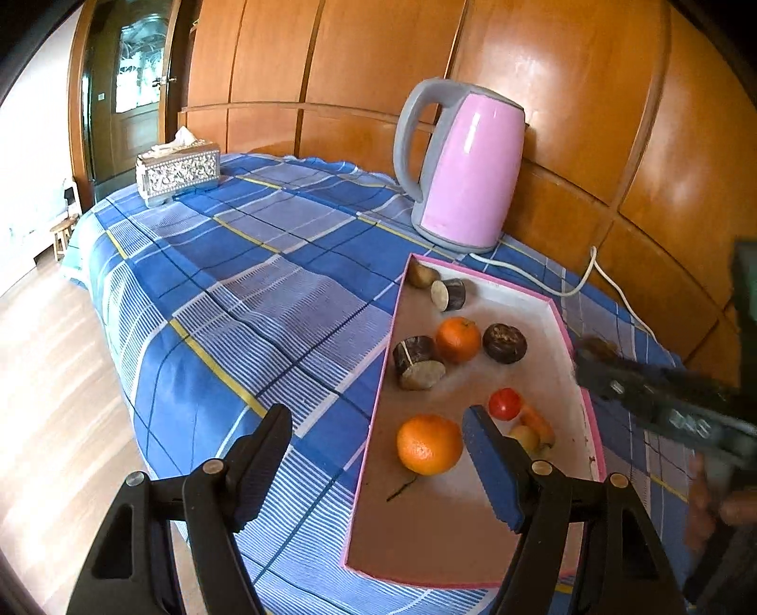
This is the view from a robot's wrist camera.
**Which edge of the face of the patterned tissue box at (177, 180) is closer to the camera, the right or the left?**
the left edge

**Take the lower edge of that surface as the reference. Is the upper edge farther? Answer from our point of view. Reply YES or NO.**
NO

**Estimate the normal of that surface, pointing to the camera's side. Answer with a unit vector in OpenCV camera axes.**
(0.73, 0.54, -0.42)

